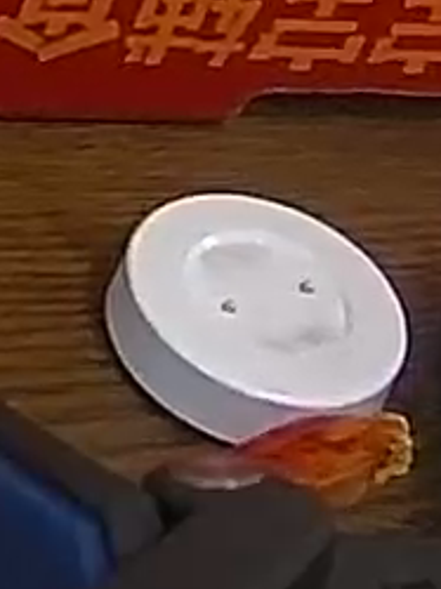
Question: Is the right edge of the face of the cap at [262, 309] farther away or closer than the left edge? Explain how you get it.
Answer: Normal (right, down, forward): x=0.34, y=-0.72, z=-0.60
Result: farther away

